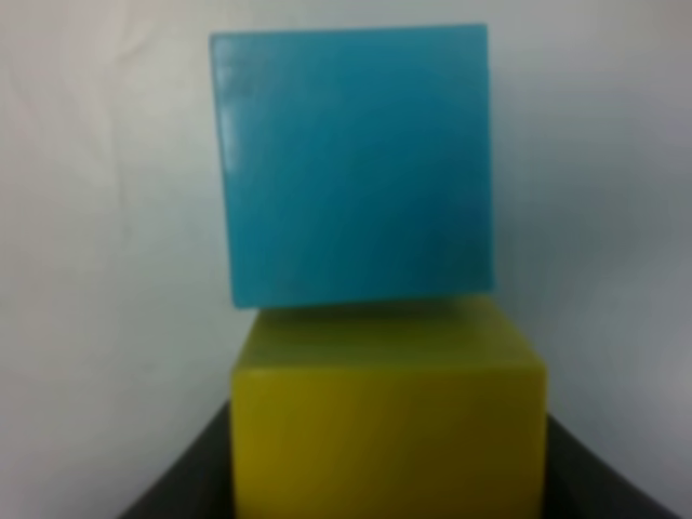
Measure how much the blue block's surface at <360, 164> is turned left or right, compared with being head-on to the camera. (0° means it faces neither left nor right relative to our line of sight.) 6 degrees right
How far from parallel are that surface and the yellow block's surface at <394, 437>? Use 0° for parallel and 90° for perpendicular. 3 degrees
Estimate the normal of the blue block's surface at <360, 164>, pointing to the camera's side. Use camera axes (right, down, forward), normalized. (0.07, 0.16, -0.98)
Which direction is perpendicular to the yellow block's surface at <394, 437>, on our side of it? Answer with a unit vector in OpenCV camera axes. (0.03, 0.16, -0.99)
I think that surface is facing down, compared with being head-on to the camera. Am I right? yes
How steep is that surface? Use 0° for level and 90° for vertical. 4 degrees
